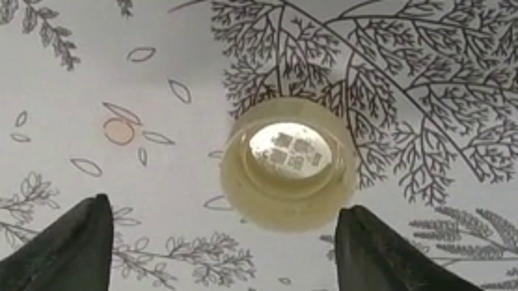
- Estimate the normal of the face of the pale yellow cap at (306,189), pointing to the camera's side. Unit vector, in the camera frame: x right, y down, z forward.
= [-0.08, 0.53, -0.85]
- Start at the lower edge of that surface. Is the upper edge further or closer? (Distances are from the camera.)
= Closer.
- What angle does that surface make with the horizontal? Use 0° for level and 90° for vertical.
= 2°.
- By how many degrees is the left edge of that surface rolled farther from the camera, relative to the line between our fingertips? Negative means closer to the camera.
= 6
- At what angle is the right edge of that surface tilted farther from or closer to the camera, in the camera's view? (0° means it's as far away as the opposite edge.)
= Closer to the camera by 2°.
